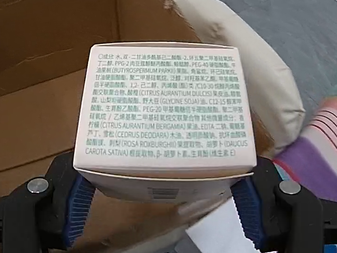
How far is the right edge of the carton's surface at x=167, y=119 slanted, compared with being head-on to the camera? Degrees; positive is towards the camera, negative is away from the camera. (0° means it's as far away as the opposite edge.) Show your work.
Normal (right, down, forward): x=0.03, y=-0.32, z=-0.95
Result: -2
